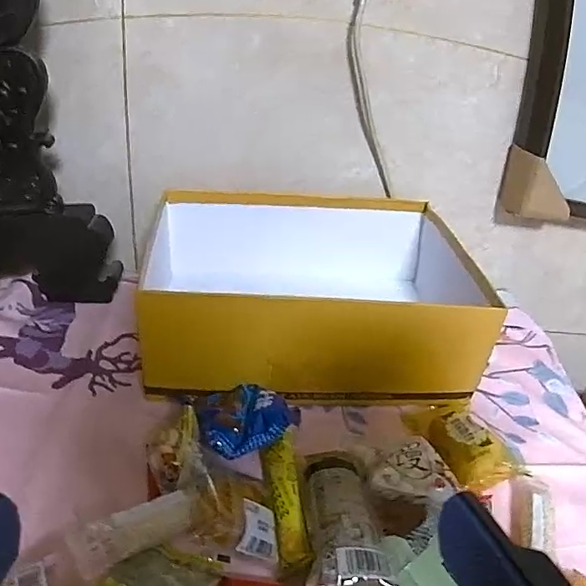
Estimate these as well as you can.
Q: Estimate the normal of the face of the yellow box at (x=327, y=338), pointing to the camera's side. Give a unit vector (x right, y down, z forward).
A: (0.08, 0.55, -0.83)
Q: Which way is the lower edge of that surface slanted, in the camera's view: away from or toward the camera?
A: away
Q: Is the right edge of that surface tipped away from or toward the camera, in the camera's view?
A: away
